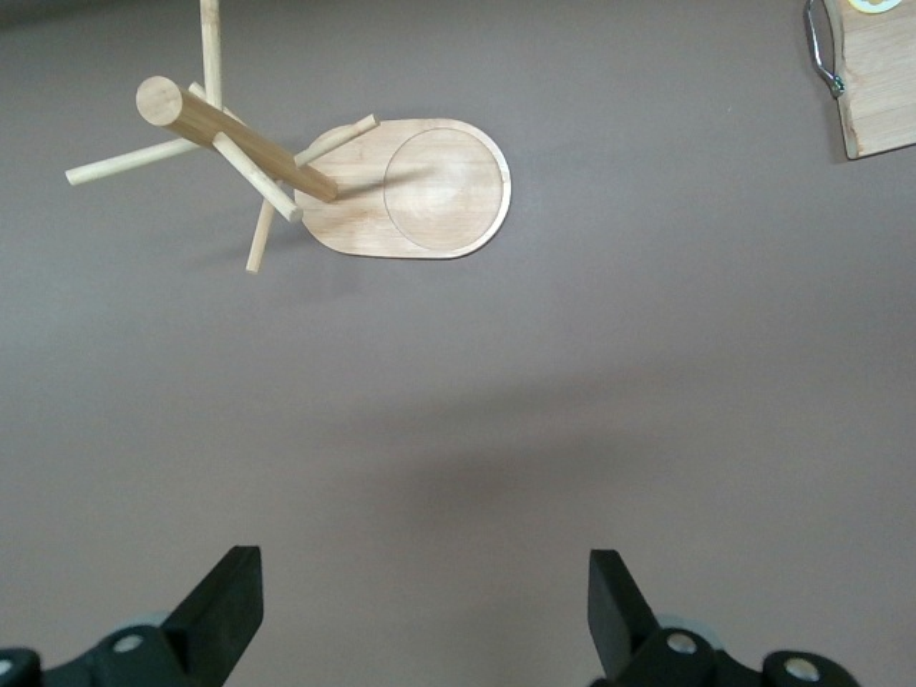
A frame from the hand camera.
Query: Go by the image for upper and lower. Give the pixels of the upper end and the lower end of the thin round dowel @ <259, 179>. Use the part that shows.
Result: <216, 135> and <299, 220>
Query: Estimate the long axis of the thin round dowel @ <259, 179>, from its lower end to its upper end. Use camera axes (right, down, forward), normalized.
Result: x=-0.68, y=-0.67, z=0.28
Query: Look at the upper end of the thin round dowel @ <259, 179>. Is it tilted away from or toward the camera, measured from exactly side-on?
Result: away
